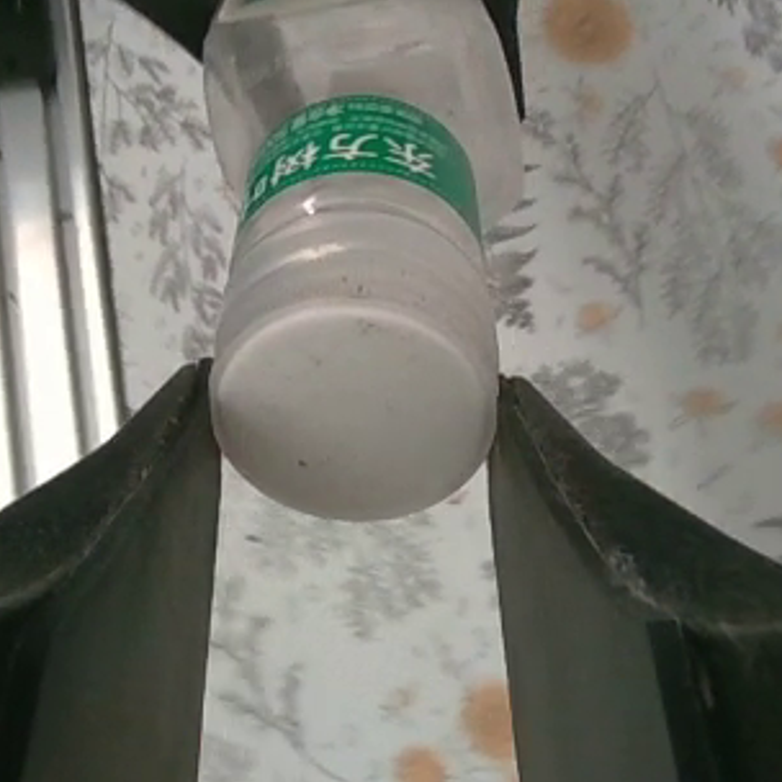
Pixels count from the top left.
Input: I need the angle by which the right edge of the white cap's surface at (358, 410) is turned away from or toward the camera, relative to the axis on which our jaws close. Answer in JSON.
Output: {"direction": "toward", "degrees": 2}
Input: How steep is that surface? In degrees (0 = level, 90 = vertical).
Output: 44 degrees
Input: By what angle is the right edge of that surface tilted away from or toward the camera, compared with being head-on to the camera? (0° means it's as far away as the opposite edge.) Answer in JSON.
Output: {"direction": "toward", "degrees": 3}
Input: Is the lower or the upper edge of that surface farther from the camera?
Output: lower
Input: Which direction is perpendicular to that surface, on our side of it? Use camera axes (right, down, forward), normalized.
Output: [-0.02, 0.56, -0.83]
